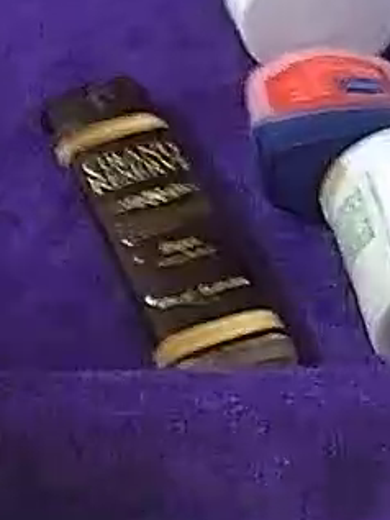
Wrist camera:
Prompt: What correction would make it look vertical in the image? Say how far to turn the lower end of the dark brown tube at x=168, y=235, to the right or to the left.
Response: Turn it 30° to the left.

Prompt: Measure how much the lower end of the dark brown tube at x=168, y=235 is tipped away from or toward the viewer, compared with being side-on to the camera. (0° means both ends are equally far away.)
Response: 42° toward the viewer.

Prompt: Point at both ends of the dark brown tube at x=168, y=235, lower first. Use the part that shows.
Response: x=252, y=390 and x=77, y=84

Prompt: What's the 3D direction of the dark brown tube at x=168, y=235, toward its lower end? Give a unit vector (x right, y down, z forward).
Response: [0.38, 0.68, -0.63]

